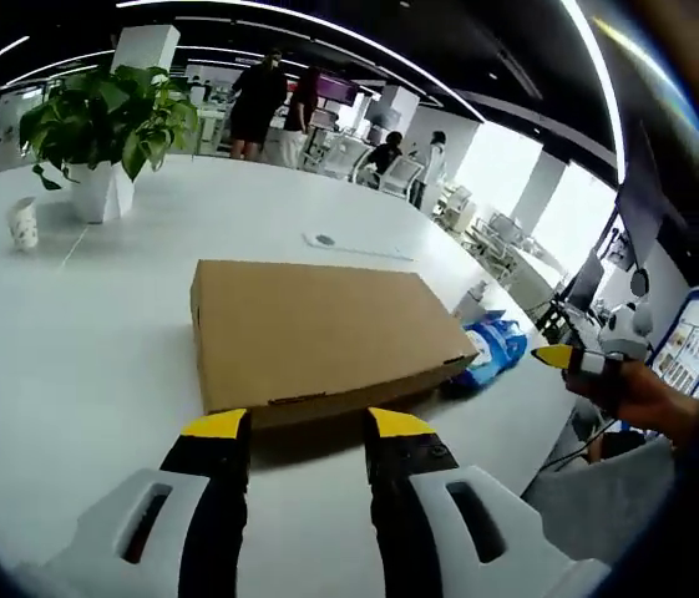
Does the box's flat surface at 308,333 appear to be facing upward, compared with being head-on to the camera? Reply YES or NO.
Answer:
YES
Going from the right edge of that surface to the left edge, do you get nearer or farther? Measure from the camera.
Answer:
nearer
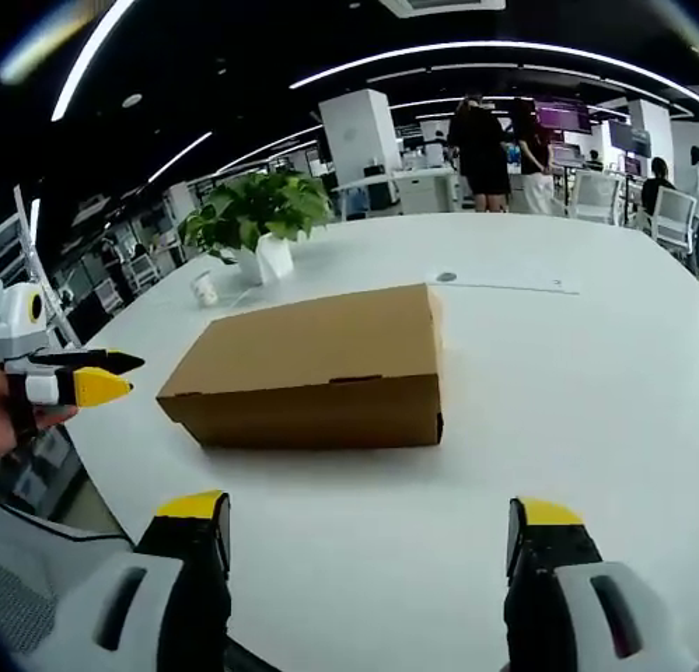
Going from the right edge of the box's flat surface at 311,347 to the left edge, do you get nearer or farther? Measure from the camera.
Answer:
farther
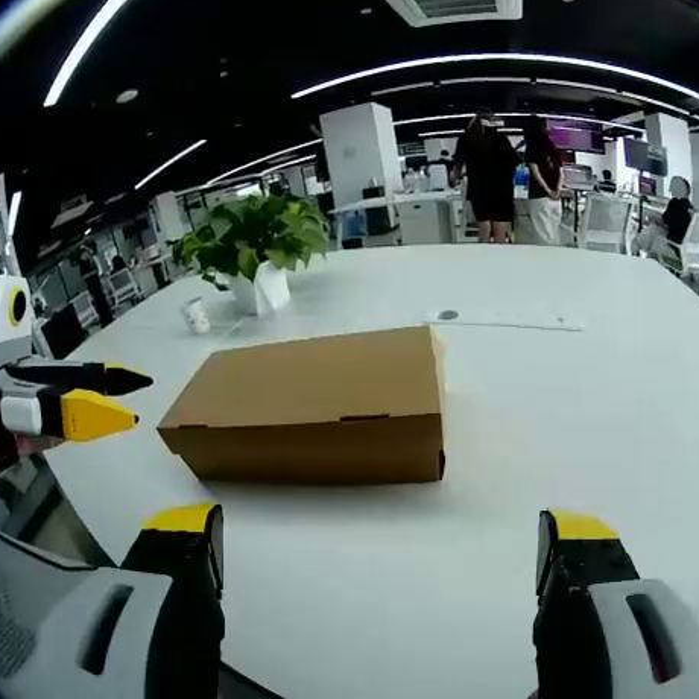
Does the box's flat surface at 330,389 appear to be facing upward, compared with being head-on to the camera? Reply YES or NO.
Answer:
YES
